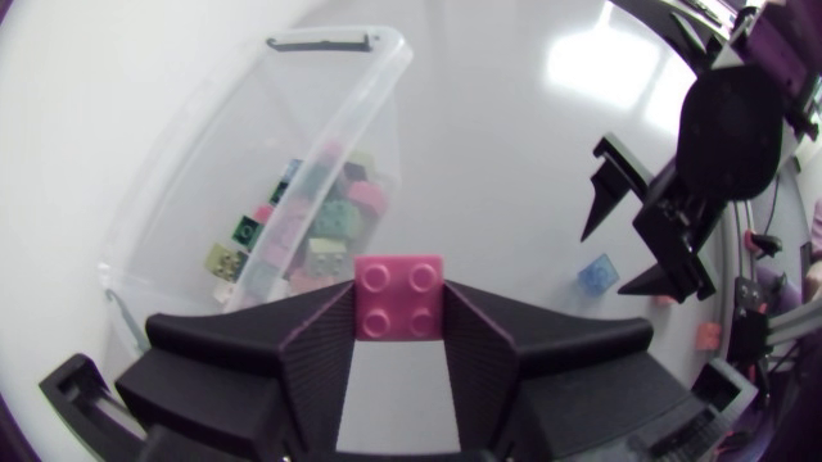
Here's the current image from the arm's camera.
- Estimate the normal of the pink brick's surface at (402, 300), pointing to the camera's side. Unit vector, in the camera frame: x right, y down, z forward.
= x=0.04, y=-0.04, z=-1.00
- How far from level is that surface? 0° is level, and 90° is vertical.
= 21°.
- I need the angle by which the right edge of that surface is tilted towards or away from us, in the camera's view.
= Away from us by 1°.
